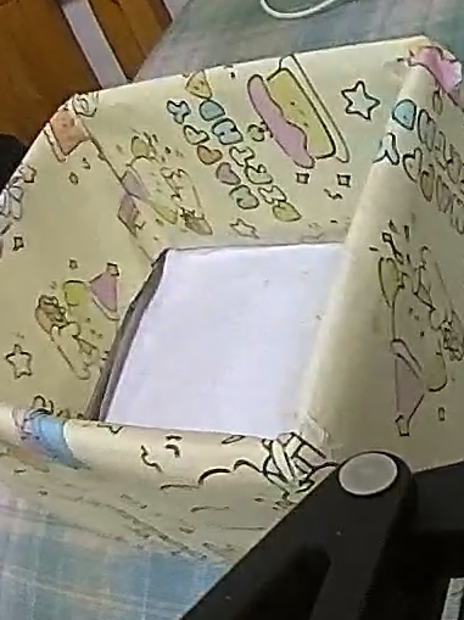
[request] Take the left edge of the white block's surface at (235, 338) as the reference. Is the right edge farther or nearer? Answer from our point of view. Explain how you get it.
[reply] Normal (right, down, forward): [-0.54, -0.52, -0.66]
Result: Nearer
